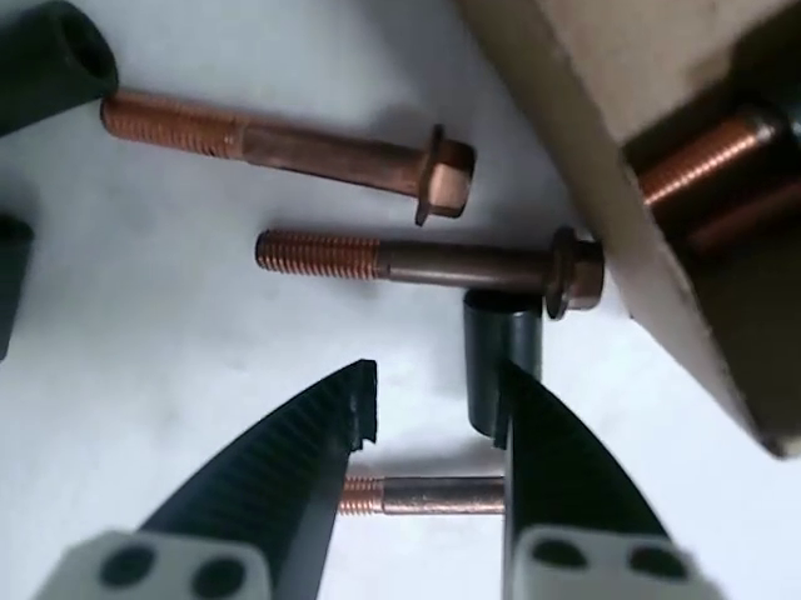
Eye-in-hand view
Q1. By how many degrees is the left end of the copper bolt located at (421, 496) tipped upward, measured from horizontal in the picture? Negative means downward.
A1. 0

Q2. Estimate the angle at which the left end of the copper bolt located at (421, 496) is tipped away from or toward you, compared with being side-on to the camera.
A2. 0 deg

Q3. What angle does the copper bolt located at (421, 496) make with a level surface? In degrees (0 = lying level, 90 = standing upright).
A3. 2 deg

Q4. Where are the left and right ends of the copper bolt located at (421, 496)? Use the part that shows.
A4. (340, 497) and (503, 495)

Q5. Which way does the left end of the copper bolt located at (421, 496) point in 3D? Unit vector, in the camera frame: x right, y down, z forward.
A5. x=-1.00, y=0.01, z=0.03

